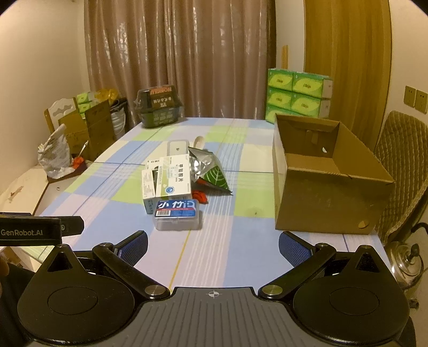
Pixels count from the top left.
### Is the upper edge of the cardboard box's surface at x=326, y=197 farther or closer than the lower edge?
Closer

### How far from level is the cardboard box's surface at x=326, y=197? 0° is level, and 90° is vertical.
89°

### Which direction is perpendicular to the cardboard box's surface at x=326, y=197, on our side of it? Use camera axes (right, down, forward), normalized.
x=-0.23, y=0.51, z=-0.83

